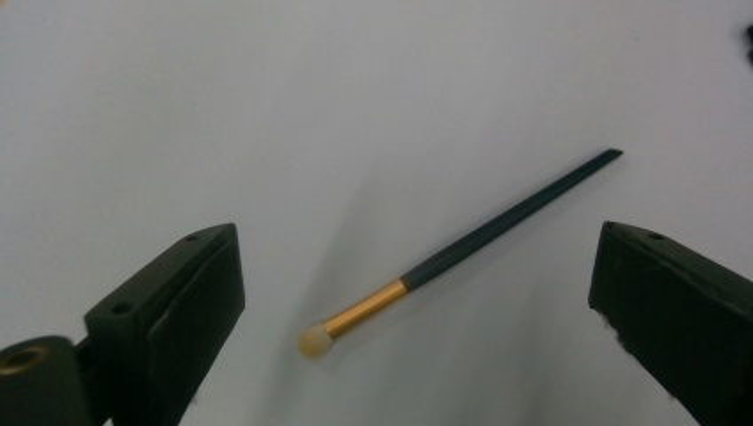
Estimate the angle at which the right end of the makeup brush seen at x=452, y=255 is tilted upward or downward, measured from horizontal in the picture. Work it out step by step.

Ends: right x=619, y=149; left x=299, y=350
Result: 32° up

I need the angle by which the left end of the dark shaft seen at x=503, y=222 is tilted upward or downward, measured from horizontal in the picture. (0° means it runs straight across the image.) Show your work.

Ends: left x=404, y=284; right x=618, y=149
Result: 32° down

